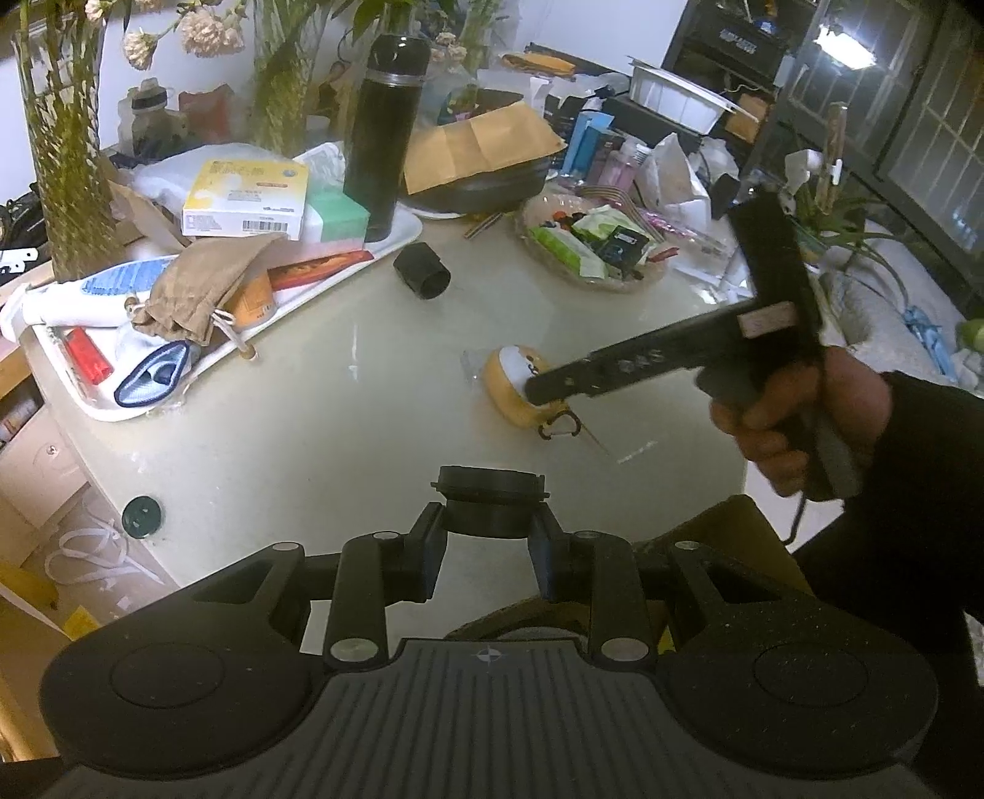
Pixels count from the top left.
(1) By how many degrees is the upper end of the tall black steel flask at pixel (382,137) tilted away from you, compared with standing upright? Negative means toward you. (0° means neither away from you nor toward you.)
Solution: 1
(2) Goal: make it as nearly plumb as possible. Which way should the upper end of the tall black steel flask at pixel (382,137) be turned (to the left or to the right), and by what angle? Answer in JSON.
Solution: {"turn": "right", "degrees": 3}
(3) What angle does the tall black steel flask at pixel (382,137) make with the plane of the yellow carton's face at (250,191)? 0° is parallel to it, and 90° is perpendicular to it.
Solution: 78 degrees
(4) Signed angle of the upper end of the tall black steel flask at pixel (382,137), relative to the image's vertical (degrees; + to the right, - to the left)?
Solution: 8
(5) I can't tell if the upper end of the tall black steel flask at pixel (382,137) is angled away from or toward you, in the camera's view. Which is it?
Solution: toward
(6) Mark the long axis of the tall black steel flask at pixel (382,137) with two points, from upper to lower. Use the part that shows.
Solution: (398,35) and (371,241)
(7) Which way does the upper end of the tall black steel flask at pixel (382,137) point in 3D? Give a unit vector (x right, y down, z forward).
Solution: [0.22, -0.66, -0.72]
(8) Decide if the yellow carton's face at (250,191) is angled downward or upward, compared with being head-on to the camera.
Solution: up
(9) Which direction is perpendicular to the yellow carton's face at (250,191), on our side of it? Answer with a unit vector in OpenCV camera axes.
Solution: [0.40, -0.56, -0.73]
